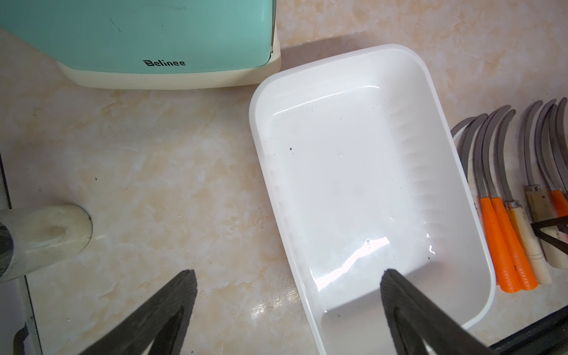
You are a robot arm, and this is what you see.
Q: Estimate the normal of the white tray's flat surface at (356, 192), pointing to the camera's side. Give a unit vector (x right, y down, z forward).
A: (0.13, -0.03, -0.99)
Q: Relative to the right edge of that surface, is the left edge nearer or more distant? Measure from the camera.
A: Nearer
